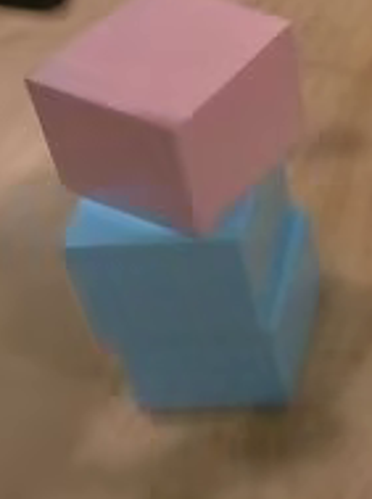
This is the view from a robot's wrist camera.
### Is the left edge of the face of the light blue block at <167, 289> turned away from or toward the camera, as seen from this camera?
Away

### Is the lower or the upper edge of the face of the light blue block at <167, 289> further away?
Lower

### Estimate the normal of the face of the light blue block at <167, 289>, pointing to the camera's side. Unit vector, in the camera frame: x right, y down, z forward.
x=-0.20, y=0.80, z=-0.57

